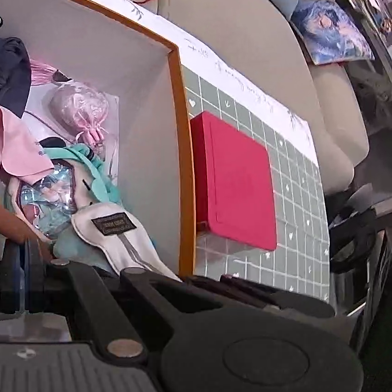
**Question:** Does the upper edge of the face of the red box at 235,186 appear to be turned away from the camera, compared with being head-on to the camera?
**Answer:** Yes

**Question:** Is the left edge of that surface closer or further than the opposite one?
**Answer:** Closer

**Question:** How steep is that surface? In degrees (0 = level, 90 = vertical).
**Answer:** 0°

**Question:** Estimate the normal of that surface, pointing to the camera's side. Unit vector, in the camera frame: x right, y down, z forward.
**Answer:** (0.73, -0.27, -0.63)

